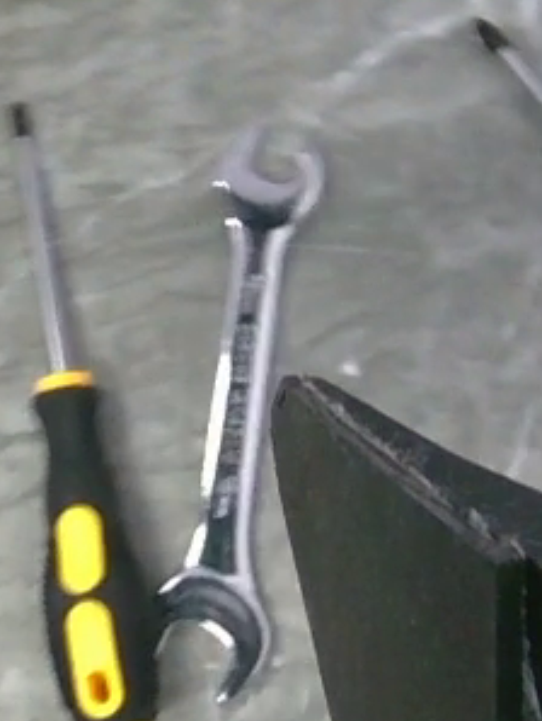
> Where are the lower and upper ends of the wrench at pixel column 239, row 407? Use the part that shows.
column 201, row 699 and column 274, row 128
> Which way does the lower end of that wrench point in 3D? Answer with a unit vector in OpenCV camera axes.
(-0.12, 0.97, -0.22)
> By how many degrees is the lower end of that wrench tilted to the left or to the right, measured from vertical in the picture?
7 degrees left
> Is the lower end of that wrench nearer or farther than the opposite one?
nearer
